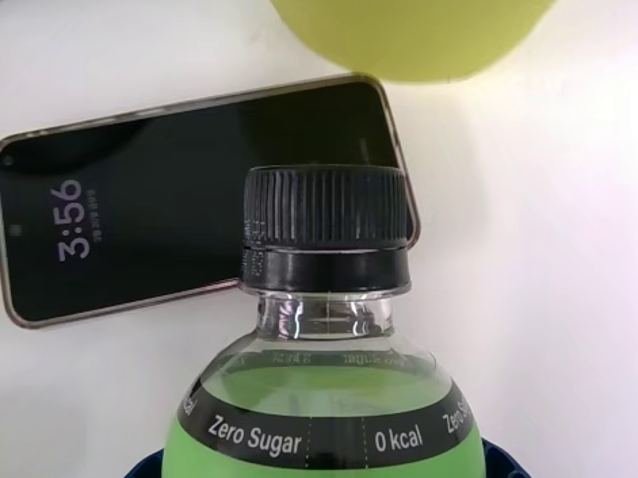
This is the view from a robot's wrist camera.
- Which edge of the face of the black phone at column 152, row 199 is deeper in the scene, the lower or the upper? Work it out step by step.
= Normal (right, down, forward): (0.03, -0.26, -0.96)
Result: the upper edge
